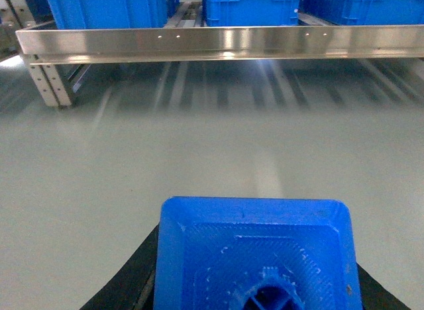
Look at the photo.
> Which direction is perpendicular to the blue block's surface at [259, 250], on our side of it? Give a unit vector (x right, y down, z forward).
x=0.00, y=-0.25, z=-0.97
